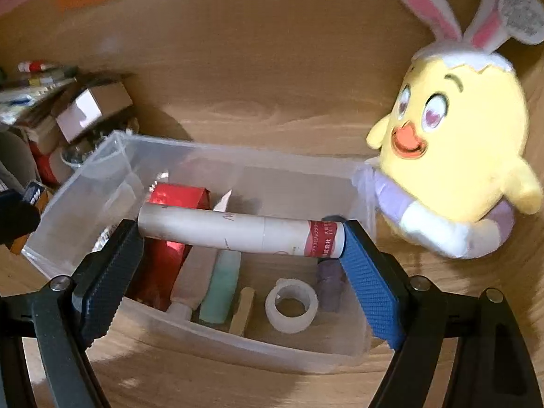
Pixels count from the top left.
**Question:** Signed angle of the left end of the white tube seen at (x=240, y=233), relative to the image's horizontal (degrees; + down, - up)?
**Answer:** -7

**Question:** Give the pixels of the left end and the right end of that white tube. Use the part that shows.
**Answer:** (x=138, y=216) and (x=344, y=243)

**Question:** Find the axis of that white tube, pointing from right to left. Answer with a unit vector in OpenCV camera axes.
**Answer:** (-0.99, -0.12, -0.08)

